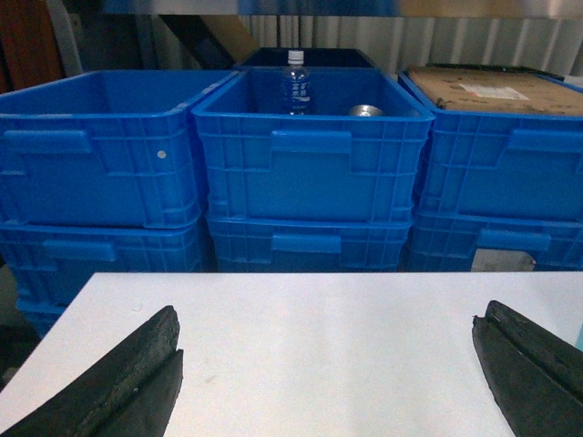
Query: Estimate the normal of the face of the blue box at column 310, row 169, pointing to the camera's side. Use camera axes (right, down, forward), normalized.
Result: (-0.06, 0.53, -0.84)
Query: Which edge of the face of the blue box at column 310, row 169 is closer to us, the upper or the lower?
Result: the upper edge
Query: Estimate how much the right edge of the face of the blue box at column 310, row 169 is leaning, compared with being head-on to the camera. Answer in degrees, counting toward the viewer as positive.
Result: 1
